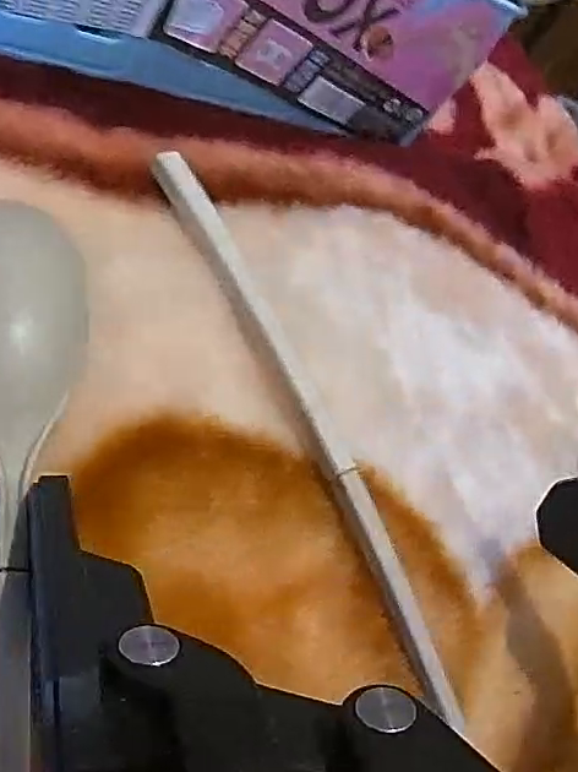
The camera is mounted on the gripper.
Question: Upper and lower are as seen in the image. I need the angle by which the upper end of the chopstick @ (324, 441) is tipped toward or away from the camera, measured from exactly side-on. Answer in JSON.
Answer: {"direction": "away", "degrees": 7}

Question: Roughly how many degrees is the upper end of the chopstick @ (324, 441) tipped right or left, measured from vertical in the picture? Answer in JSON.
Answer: {"direction": "left", "degrees": 27}

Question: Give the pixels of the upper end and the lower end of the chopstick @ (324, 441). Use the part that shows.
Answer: (161, 152) and (459, 738)

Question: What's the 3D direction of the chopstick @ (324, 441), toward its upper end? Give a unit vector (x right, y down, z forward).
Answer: x=-0.47, y=-0.86, z=0.19

